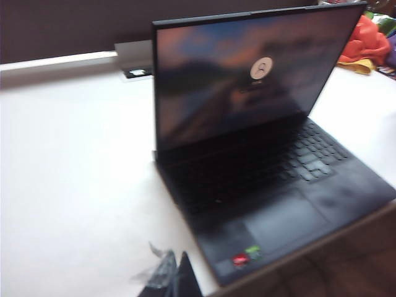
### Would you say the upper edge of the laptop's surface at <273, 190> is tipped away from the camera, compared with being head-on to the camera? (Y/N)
Y

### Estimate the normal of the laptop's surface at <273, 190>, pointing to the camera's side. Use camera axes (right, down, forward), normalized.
[0.06, -0.73, -0.68]

